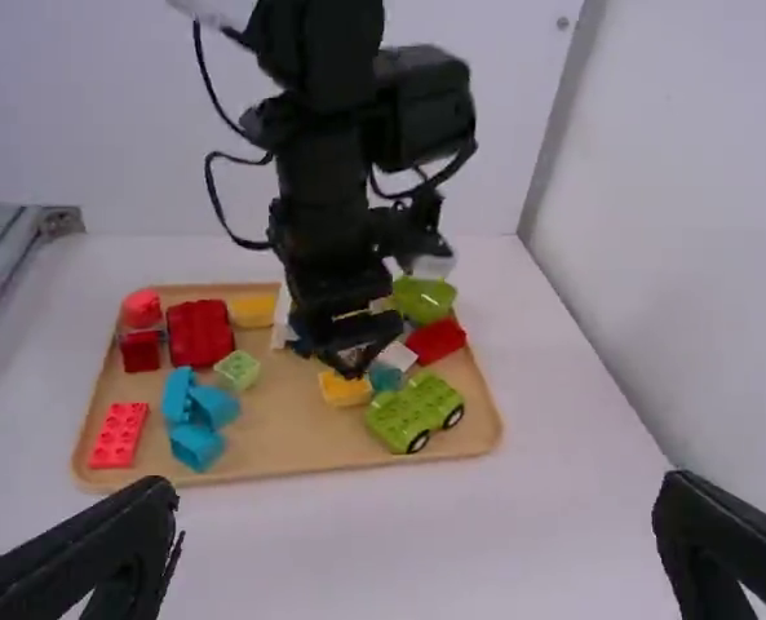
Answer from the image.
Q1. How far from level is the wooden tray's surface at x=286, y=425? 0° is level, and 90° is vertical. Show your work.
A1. Normal (right, down, forward): [0.10, -0.77, -0.63]
Up: [0.10, -0.77, -0.62]
Result: 0°

